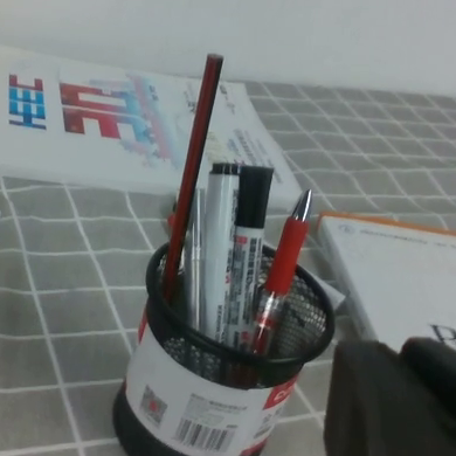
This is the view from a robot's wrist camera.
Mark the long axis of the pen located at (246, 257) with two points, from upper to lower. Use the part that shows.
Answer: (255, 166) and (237, 347)
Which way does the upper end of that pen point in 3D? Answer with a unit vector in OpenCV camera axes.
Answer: x=0.10, y=-0.99, z=0.03
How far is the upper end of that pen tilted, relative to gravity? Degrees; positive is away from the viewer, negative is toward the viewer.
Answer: 34
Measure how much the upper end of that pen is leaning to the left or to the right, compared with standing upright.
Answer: To the left by 19°.
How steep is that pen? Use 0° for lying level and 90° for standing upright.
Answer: 53°.
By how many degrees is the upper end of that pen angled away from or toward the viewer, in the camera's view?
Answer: 0°.
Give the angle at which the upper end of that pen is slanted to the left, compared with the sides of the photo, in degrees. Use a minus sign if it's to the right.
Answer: -6
